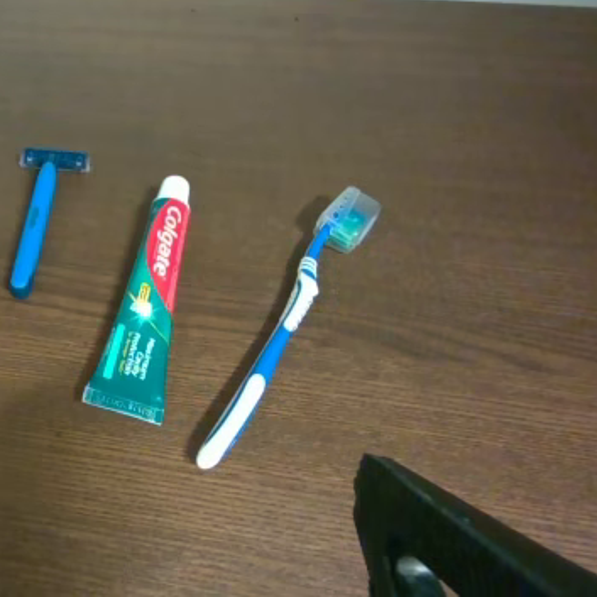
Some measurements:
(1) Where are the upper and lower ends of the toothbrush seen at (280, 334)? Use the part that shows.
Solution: (355, 188) and (209, 473)
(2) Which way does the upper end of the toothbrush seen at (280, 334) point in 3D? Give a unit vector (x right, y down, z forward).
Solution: (0.31, -0.65, 0.69)
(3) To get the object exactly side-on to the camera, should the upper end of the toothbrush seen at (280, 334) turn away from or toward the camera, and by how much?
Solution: Turn it toward the camera by 44°
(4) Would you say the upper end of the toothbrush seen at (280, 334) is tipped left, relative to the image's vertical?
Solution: No
